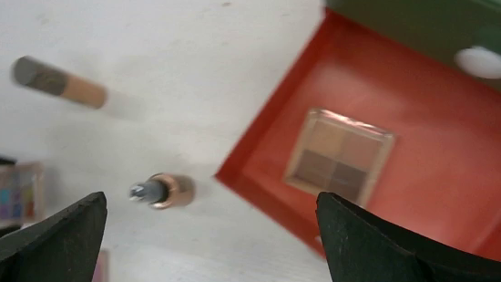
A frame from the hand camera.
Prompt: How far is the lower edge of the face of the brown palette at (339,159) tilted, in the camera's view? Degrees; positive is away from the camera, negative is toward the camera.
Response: -2

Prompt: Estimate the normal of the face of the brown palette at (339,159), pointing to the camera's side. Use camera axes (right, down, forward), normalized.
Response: (-0.20, -0.09, -0.98)

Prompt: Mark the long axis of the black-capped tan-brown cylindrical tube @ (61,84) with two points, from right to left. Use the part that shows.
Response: (106,99) and (12,67)

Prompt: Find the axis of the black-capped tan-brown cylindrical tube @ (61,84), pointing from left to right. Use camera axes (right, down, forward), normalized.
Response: (0.27, 0.12, 0.96)

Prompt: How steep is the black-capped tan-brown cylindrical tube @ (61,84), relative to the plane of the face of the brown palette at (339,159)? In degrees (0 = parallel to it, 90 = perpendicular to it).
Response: 86°

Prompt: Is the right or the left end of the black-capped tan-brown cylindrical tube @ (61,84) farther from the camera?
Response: the right end

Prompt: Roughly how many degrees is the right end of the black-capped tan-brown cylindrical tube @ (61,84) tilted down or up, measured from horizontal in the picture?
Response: down by 19°

